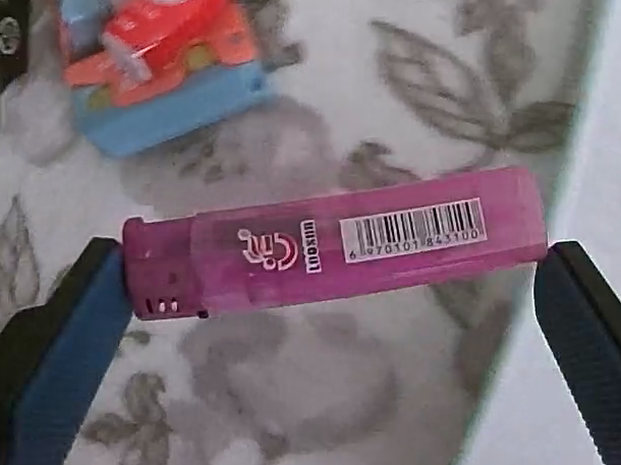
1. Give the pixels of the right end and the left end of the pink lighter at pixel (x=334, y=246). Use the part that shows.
(x=541, y=205) and (x=124, y=274)
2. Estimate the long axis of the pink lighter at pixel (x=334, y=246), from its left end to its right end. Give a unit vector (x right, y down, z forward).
(0.99, -0.16, -0.06)
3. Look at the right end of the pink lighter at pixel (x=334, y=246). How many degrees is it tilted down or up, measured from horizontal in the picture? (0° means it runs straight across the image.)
9° up.
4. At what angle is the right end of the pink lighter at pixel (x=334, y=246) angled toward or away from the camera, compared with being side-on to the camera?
1° toward.
